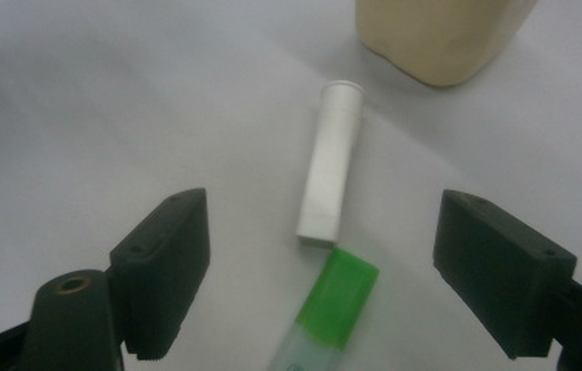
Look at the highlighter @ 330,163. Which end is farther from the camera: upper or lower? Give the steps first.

Ends: upper 348,81; lower 313,241
Axis, lower to upper (right, down, forward): x=0.24, y=-0.90, z=0.36
Result: Upper

